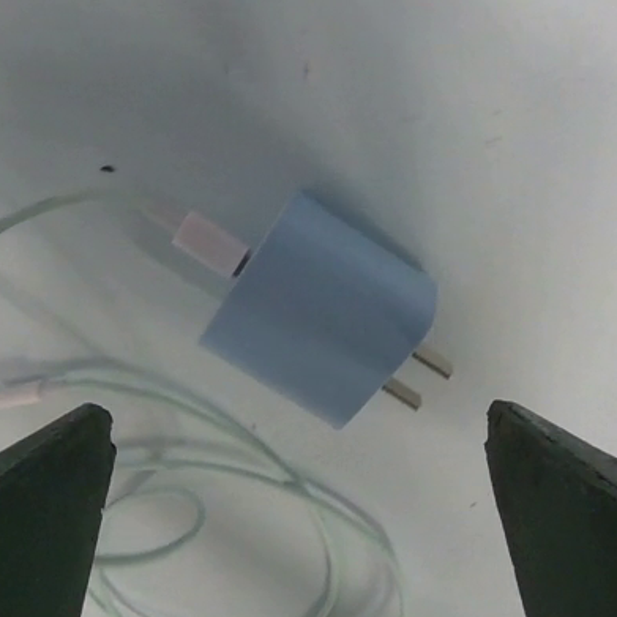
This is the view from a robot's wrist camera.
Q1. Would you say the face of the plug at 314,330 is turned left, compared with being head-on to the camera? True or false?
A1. true

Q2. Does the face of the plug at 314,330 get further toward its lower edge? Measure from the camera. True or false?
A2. true

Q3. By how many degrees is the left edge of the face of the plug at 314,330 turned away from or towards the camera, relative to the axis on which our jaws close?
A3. away by 10°

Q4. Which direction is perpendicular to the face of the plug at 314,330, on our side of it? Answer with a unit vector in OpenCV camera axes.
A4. x=-0.16, y=0.46, z=-0.87

